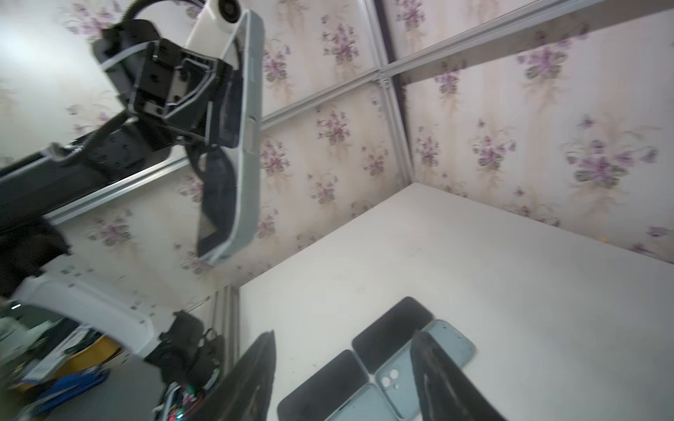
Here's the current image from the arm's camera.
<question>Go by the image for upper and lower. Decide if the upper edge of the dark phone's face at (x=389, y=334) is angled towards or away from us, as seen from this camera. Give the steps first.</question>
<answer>Normal (right, down, forward): x=-0.34, y=-0.84, z=-0.42
Result: away</answer>
